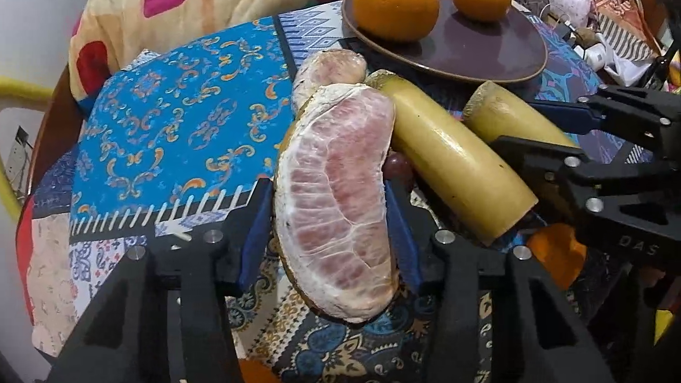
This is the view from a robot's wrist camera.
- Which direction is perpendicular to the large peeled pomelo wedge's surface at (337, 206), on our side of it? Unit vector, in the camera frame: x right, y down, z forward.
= [0.09, -0.22, -0.97]
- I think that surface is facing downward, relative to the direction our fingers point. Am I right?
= No
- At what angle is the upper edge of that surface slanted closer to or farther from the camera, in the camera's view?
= Farther by 9 deg
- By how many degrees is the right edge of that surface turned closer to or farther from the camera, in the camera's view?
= Farther by 5 deg
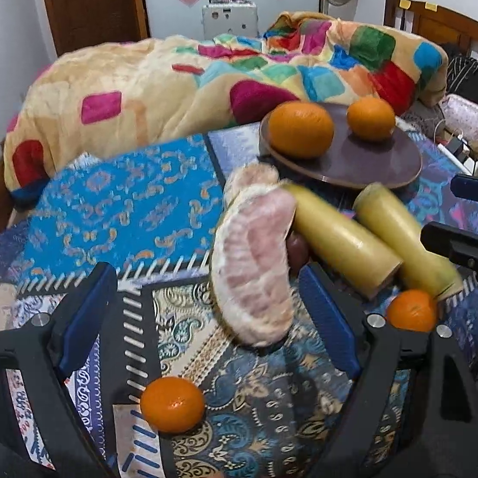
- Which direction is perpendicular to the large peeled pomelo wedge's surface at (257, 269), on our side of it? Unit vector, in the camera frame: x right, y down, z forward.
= [0.10, -0.42, -0.90]
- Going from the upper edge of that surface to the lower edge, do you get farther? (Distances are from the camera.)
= No
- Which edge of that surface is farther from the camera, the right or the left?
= Right
